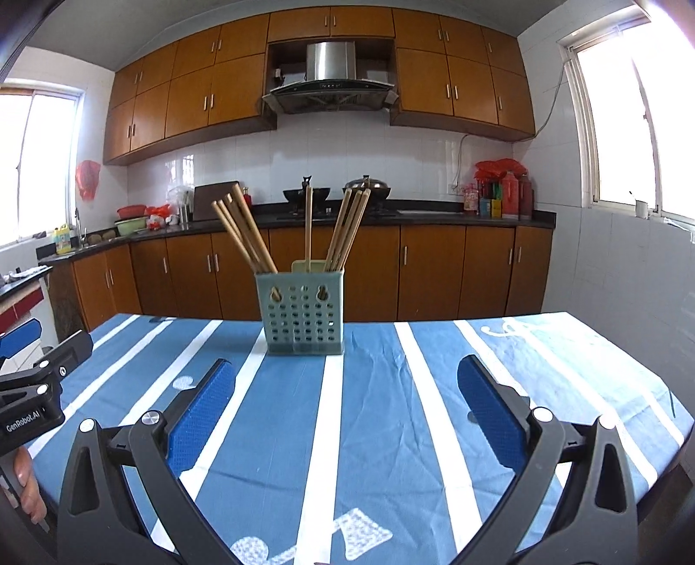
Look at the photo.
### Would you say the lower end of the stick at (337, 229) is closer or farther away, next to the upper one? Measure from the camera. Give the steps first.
Ends: lower (325, 271); upper (349, 188)
Axis, upper to lower (right, down, forward): (-0.27, 0.76, 0.59)
Result: farther away

